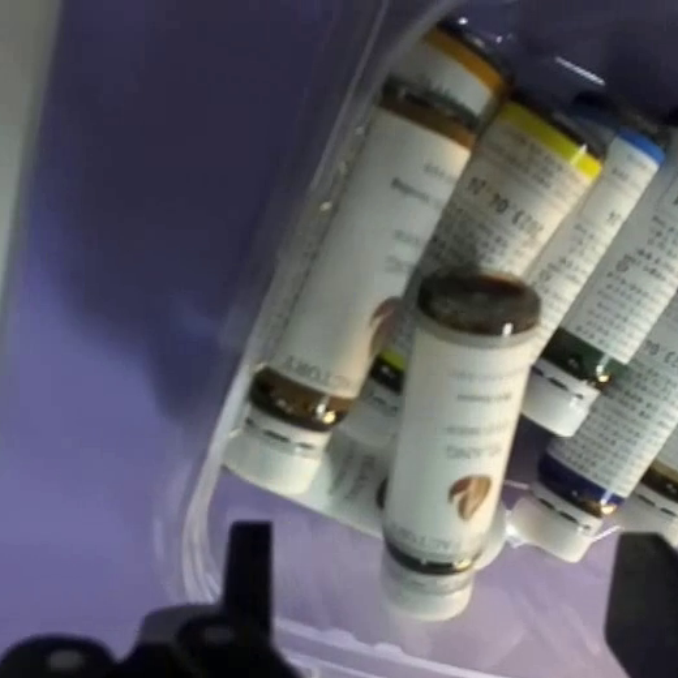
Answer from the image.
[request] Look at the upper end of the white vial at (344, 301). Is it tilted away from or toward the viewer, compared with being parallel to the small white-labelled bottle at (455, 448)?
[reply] away
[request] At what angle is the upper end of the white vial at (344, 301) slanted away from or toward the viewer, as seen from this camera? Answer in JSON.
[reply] {"direction": "toward", "degrees": 10}
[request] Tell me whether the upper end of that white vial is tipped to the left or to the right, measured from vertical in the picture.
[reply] right
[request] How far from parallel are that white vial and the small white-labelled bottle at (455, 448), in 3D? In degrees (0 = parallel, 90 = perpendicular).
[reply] 23°
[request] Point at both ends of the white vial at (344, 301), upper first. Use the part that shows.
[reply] (437, 100) and (259, 485)
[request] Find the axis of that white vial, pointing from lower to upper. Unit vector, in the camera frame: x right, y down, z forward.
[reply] x=0.41, y=-0.89, z=-0.21
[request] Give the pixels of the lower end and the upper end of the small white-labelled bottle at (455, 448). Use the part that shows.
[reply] (422, 619) and (488, 273)
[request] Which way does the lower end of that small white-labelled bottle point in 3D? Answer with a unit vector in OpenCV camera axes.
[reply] x=-0.09, y=0.89, z=0.44
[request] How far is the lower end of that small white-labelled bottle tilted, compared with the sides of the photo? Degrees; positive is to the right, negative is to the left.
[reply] -11
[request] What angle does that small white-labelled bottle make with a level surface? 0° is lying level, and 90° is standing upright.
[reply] 8°
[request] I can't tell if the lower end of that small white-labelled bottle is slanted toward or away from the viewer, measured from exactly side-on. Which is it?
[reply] away
